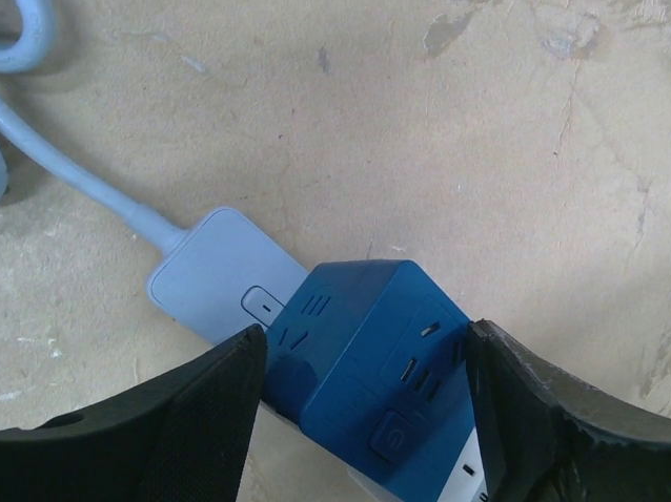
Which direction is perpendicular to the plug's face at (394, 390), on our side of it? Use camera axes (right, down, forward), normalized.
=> x=0.42, y=-0.04, z=-0.90
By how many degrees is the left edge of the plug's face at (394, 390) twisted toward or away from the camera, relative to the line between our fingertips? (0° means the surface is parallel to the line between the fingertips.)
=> Toward the camera by 32°.
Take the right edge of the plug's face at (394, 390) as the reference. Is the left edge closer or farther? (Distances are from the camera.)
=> Closer.
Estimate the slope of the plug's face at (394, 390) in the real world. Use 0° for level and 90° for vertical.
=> 12°.
